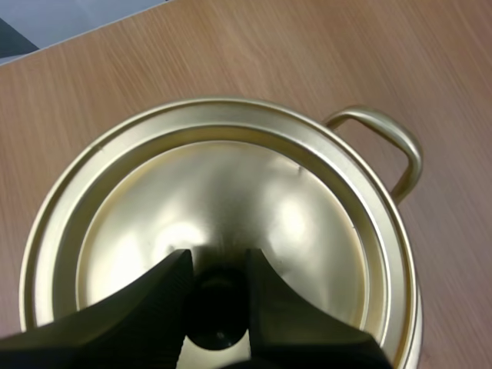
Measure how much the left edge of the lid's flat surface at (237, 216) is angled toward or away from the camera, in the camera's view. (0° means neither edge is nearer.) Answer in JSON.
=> {"direction": "away", "degrees": 4}
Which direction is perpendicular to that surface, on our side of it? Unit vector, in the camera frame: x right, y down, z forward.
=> [-0.04, -0.09, -1.00]
